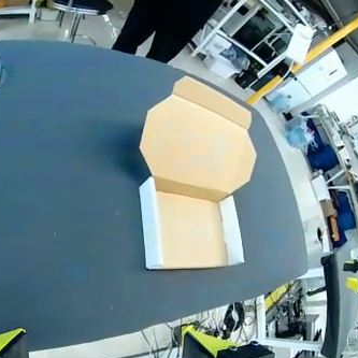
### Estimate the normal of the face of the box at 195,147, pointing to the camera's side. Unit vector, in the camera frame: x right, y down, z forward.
[0.54, 0.25, -0.80]

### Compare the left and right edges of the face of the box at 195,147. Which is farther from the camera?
right

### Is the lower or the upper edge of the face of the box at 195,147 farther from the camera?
lower

